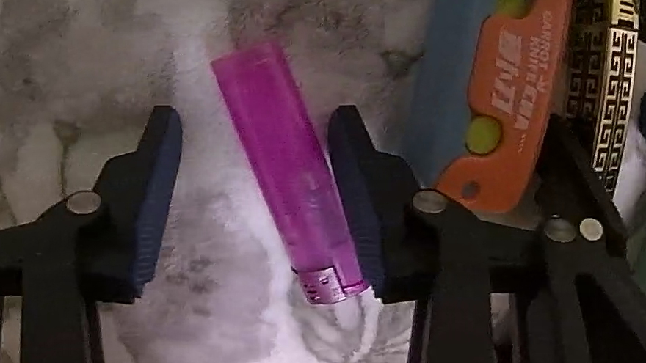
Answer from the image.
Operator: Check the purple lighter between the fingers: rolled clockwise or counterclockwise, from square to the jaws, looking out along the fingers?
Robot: counterclockwise
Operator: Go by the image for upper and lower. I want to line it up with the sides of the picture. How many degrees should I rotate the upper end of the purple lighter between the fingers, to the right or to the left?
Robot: turn it to the right by 20 degrees
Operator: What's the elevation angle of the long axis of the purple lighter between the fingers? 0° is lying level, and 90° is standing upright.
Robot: 2 degrees
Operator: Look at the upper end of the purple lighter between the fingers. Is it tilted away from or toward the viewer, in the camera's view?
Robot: toward the viewer
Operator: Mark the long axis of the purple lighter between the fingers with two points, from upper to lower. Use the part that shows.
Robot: (247, 47) and (338, 301)
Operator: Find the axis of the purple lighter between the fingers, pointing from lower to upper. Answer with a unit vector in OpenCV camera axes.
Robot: (-0.32, -0.91, -0.28)
